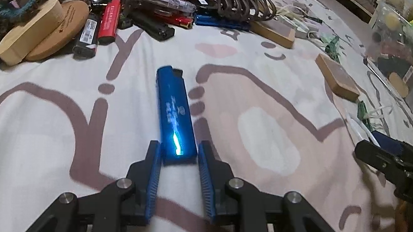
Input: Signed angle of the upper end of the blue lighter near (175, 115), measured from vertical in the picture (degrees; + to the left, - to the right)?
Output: 8
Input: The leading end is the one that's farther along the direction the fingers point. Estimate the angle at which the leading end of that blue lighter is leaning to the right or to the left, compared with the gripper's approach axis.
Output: 8 deg to the left
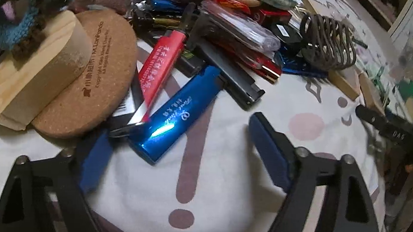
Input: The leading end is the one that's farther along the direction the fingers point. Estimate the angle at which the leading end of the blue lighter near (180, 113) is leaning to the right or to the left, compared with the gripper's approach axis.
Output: 40 deg to the right
